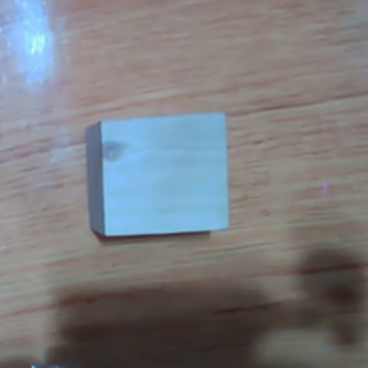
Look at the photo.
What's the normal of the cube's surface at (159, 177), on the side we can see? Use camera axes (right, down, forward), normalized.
(0.27, 0.02, -0.96)
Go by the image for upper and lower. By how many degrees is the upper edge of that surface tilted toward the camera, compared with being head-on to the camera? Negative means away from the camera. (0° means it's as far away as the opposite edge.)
0
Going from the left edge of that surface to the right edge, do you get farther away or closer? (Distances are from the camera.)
farther away
